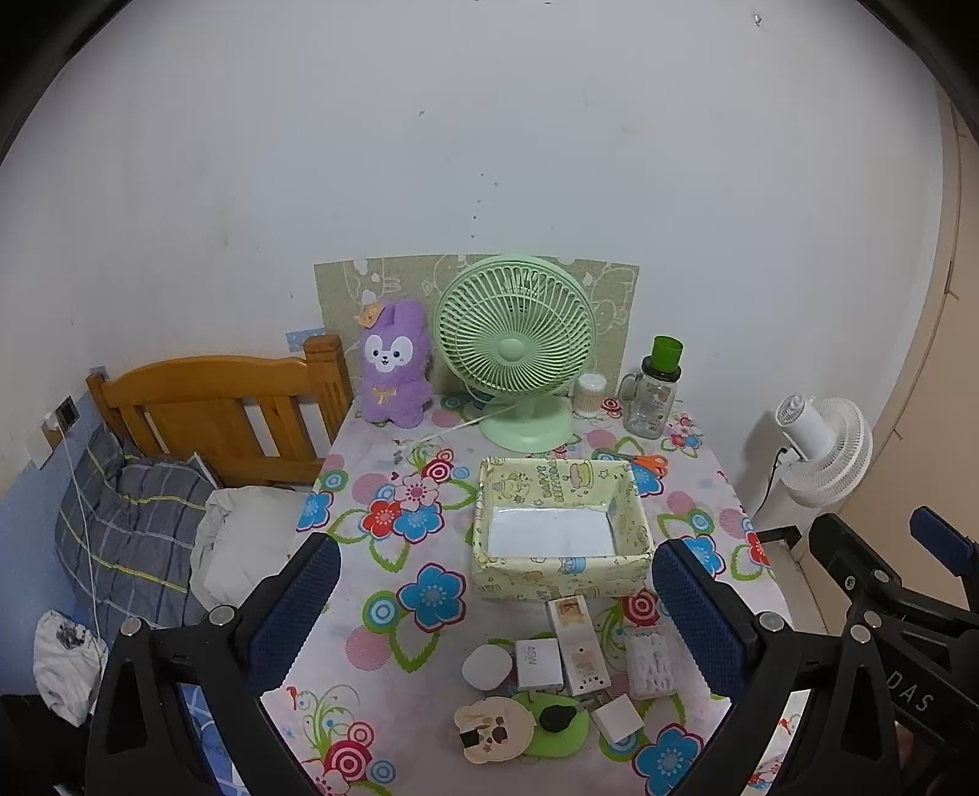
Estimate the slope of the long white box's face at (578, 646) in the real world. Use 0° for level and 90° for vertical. 1 deg
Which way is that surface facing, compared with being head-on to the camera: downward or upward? up
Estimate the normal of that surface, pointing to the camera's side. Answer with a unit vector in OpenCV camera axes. [0.02, -0.82, -0.57]
